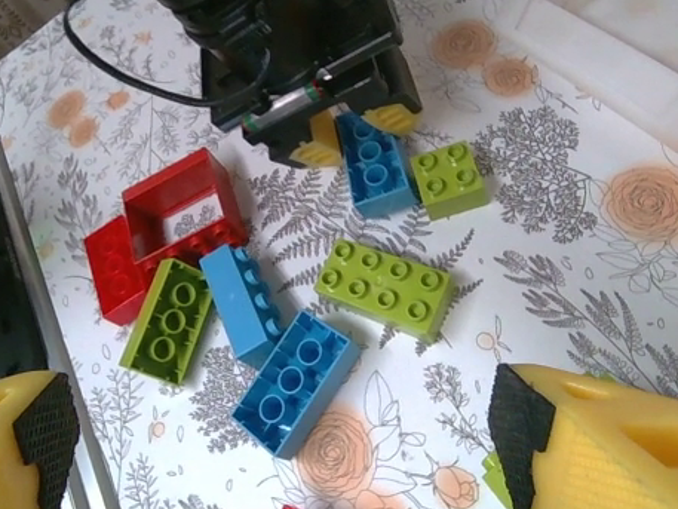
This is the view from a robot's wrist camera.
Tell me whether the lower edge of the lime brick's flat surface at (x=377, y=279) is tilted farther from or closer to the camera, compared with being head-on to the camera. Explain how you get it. Normal (right, down, forward): (-0.29, -0.40, -0.87)
Result: closer
